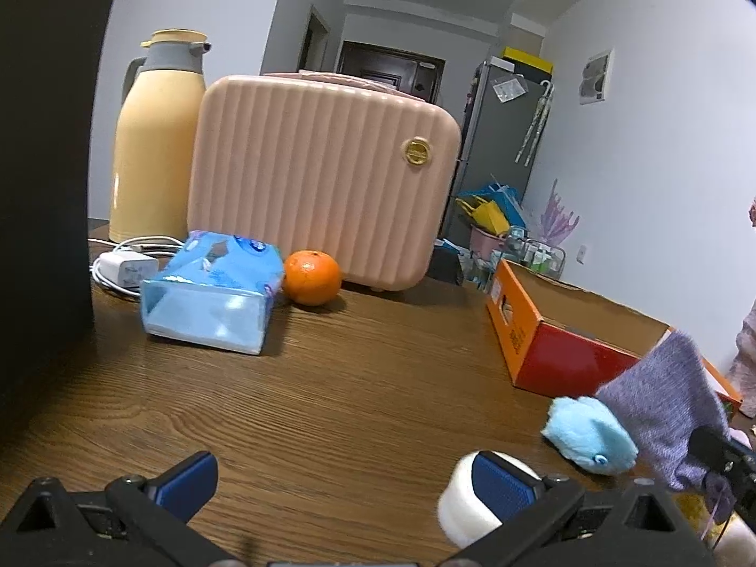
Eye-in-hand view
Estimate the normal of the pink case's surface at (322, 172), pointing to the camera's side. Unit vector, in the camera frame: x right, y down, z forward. x=-0.03, y=0.33, z=-0.94
